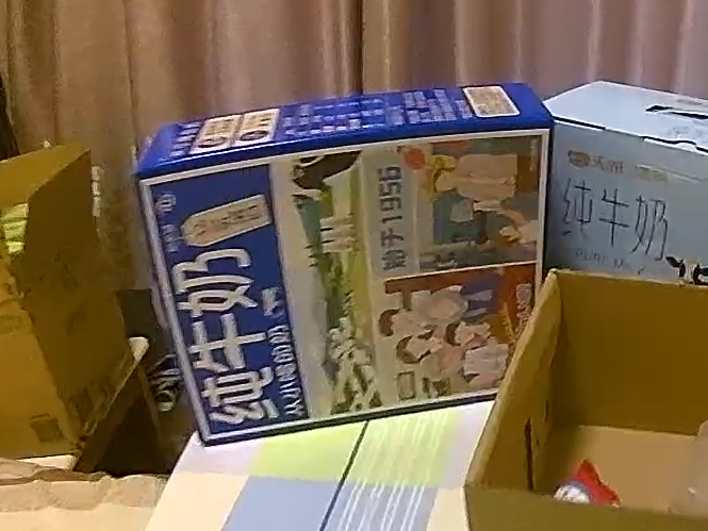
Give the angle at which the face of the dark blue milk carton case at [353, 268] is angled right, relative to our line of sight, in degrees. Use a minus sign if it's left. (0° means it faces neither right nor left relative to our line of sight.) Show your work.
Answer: Normal (right, down, forward): x=0.05, y=0.46, z=-0.89
Result: 3
